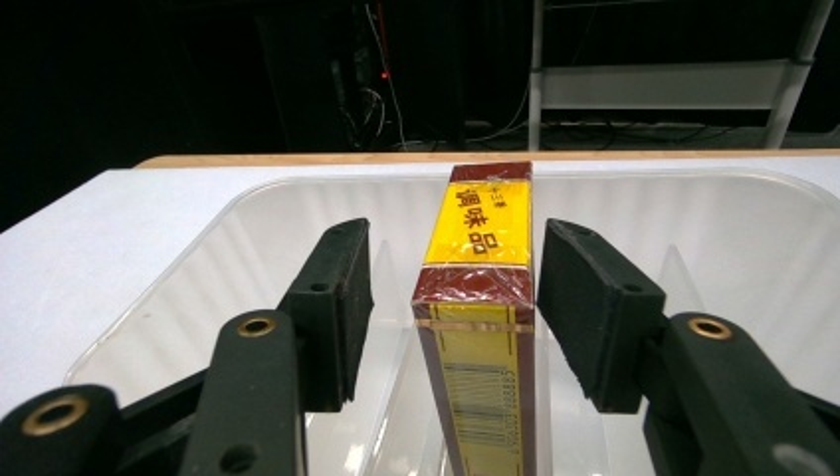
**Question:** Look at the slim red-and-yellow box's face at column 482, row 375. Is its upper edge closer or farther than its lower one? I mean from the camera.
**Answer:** Closer.

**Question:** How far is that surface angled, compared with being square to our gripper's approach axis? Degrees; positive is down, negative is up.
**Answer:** 17

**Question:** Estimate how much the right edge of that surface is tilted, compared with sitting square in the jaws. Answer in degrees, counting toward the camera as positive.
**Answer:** 11

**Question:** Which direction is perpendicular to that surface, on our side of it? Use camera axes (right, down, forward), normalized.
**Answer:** [-0.19, 0.56, -0.81]

